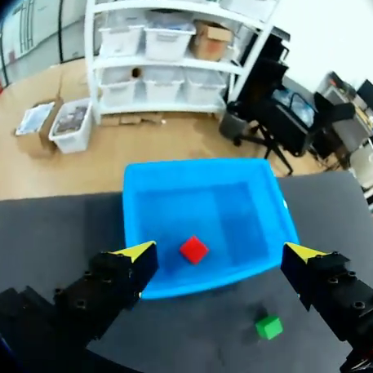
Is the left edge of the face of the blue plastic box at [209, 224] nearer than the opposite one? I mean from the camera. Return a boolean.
True

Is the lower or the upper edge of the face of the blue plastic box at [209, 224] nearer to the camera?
Lower.

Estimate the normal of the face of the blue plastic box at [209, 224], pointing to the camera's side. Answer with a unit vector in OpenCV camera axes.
x=0.15, y=-0.44, z=-0.88

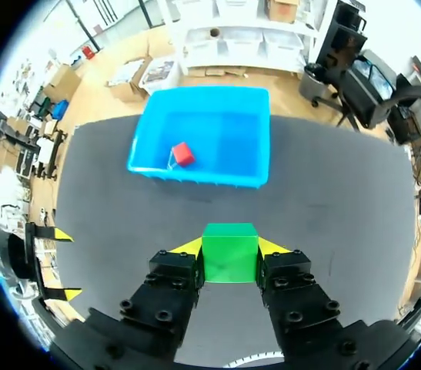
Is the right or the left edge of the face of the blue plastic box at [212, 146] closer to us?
Right.

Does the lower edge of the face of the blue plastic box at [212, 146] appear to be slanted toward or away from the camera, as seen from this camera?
Toward.

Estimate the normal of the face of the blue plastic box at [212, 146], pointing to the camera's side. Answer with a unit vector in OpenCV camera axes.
x=-0.19, y=-0.16, z=-0.97

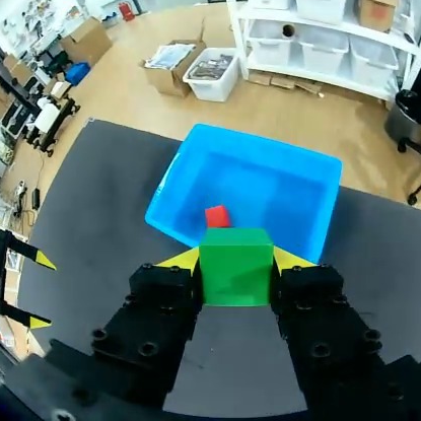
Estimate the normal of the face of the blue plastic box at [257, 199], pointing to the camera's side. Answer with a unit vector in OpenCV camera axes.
x=-0.30, y=-0.25, z=-0.92

